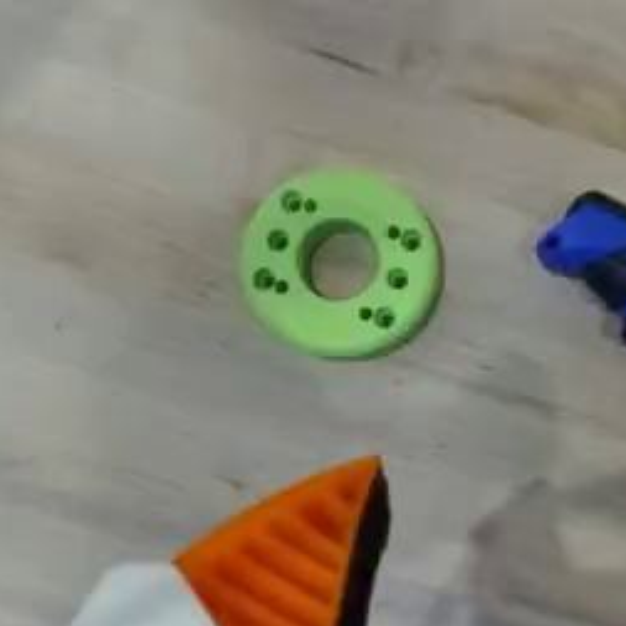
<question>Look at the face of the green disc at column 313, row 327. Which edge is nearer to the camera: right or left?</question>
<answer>The right edge</answer>
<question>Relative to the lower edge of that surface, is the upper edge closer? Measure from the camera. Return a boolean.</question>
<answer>False</answer>
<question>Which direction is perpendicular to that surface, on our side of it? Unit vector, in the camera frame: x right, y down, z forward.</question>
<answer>(-0.25, -0.19, -0.95)</answer>
